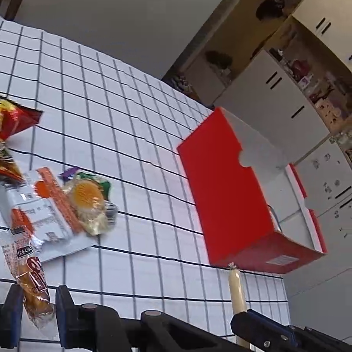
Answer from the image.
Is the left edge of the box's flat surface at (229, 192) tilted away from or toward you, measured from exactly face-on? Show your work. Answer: Normal (right, down, forward): x=-0.71, y=-0.24, z=-0.66
Result: Away
